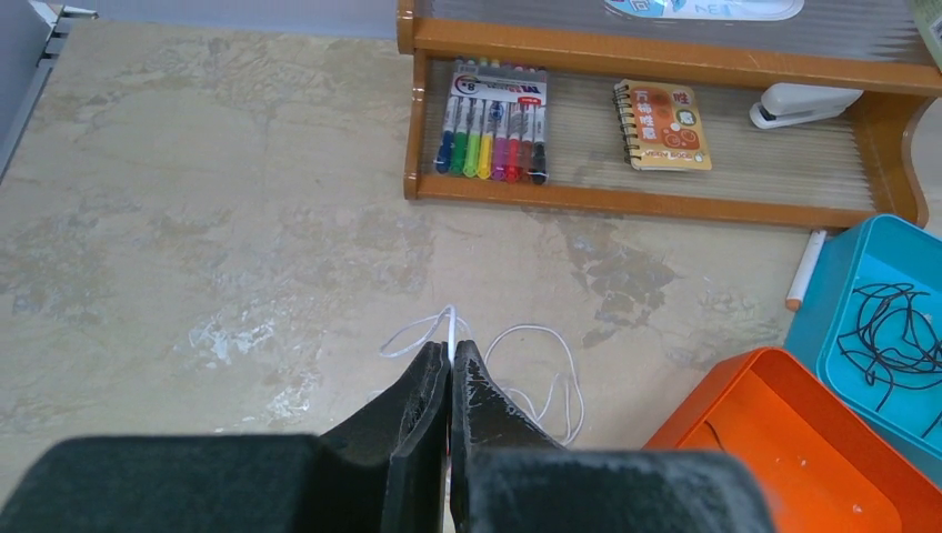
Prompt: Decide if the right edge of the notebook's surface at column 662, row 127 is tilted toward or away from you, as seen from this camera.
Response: away

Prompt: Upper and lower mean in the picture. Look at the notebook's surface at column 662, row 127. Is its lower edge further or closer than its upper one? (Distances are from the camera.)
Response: closer

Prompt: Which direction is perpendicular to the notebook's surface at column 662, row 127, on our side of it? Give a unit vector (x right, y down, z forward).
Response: (0.09, -0.39, -0.92)

